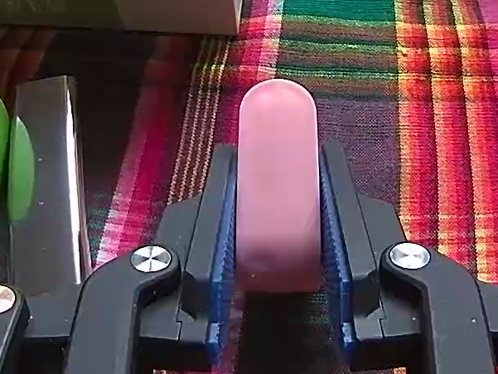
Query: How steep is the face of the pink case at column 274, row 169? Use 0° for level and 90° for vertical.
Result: 12 degrees
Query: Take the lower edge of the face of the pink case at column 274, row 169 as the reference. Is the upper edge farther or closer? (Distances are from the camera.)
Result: Farther
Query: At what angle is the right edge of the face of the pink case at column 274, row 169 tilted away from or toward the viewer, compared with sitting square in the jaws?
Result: 0 degrees
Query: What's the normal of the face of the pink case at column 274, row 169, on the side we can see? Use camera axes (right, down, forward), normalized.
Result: [-0.04, -0.16, -0.99]
